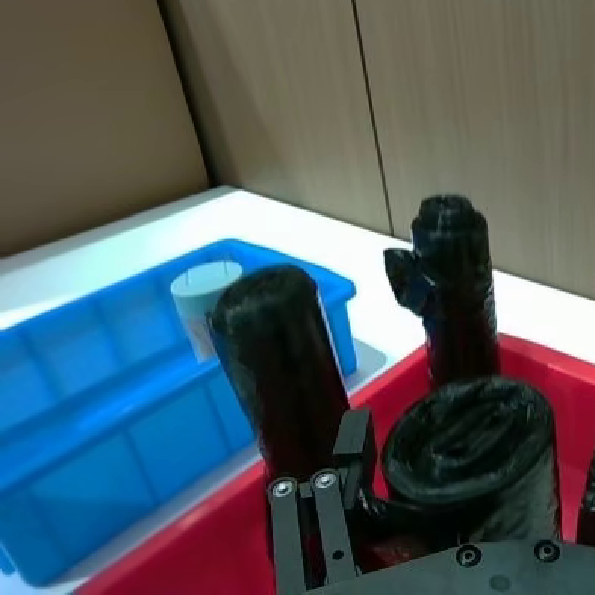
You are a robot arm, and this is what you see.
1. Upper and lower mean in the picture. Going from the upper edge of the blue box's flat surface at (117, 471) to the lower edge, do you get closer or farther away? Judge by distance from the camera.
farther away
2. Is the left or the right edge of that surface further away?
right
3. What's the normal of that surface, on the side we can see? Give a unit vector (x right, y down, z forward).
[0.60, 0.31, -0.74]
